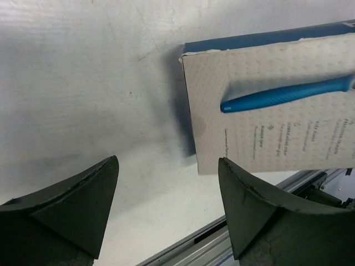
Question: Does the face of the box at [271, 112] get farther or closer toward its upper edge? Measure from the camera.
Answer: Closer

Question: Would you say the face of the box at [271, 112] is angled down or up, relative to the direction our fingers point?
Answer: Up

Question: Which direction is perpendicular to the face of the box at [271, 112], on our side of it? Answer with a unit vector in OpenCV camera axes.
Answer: x=-0.07, y=0.57, z=-0.82

